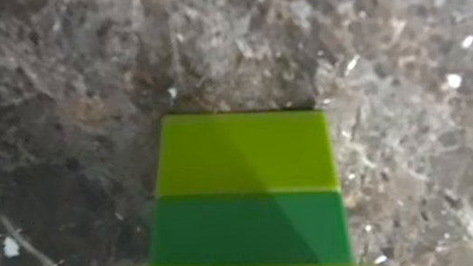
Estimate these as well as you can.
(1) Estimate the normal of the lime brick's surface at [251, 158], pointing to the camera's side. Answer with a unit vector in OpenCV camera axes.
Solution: (-0.04, -0.68, -0.74)
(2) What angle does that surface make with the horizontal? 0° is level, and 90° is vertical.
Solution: 86 degrees.
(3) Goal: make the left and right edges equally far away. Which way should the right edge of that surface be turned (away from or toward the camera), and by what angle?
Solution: Turn it away from the camera by 2 degrees.
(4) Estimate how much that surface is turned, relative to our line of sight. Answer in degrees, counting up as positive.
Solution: 40
